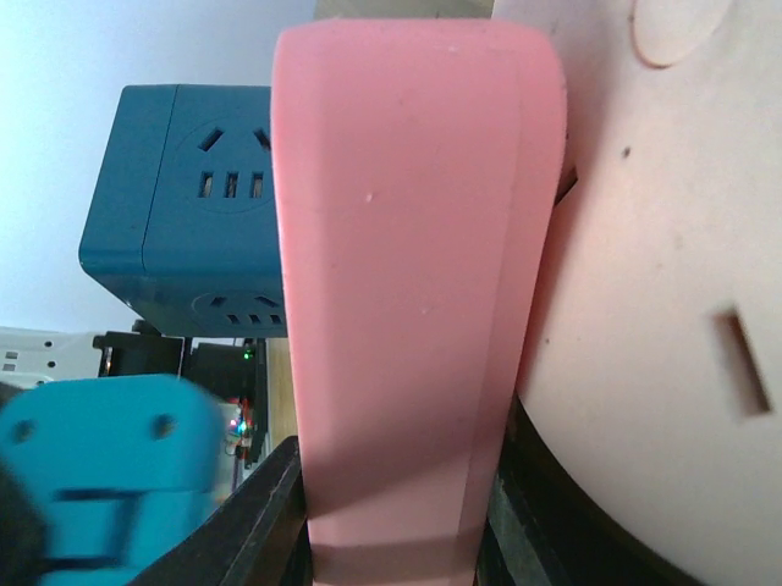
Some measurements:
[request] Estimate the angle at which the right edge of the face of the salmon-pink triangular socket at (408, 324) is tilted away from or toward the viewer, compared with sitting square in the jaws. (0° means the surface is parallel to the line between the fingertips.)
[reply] 0°
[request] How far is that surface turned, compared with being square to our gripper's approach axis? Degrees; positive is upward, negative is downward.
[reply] -2
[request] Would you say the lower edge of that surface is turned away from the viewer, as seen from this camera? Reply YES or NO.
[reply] YES
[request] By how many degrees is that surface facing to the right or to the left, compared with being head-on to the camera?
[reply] right by 2°
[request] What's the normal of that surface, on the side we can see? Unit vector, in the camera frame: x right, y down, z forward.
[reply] (0.00, 0.47, -0.88)
